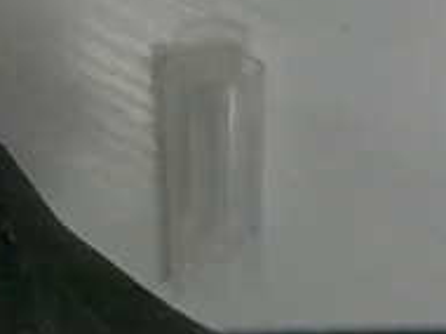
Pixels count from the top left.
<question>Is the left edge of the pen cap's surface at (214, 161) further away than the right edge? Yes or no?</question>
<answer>no</answer>
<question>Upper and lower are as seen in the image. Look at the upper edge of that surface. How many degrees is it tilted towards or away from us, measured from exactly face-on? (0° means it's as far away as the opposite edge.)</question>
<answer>towards by 33°</answer>
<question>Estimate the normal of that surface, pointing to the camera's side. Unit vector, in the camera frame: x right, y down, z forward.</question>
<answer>x=0.26, y=0.53, z=-0.81</answer>
